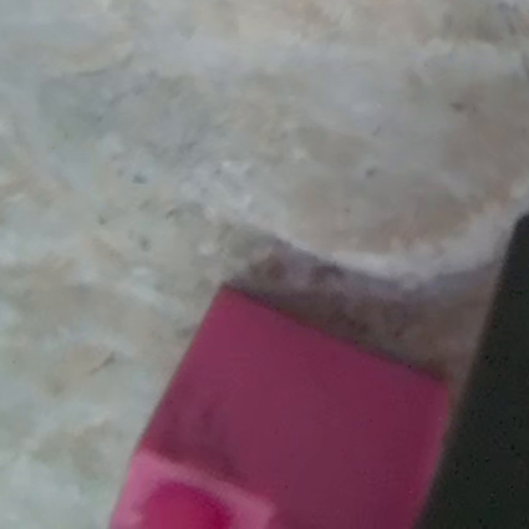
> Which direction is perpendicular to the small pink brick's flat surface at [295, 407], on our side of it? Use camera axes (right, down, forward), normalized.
(0.09, -0.52, -0.85)
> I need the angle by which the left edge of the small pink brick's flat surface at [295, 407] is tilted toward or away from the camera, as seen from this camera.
7° toward the camera
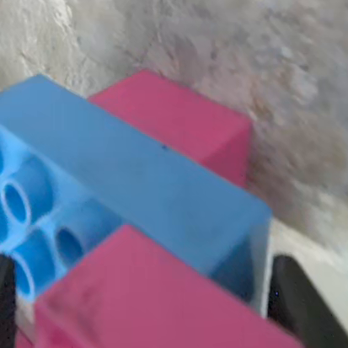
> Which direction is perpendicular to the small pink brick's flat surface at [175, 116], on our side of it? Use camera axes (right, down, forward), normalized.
(-0.01, -0.76, -0.65)
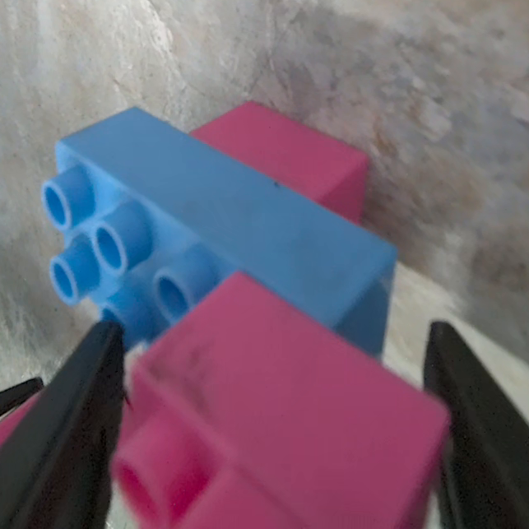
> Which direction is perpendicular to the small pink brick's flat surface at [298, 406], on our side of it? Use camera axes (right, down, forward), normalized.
(0.01, -0.62, -0.78)
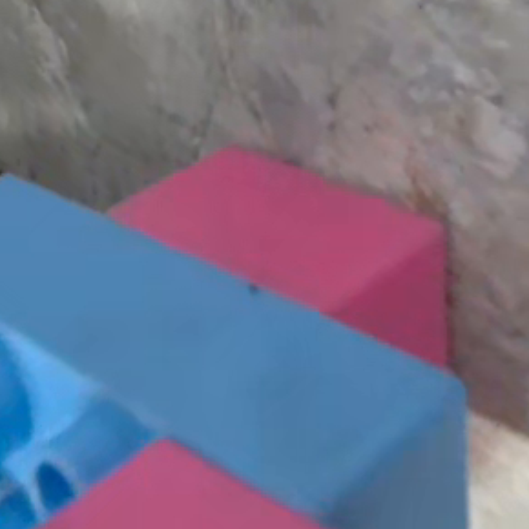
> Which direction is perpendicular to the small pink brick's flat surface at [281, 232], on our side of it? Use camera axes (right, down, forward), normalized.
(-0.16, -0.79, -0.59)
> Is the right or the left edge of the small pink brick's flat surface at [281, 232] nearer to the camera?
The right edge
